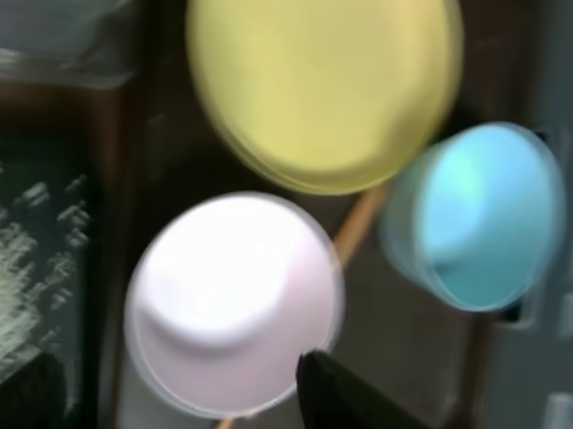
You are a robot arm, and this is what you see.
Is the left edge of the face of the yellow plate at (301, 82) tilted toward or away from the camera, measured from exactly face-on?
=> toward
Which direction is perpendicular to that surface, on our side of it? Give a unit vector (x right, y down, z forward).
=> (0.51, 0.05, -0.86)
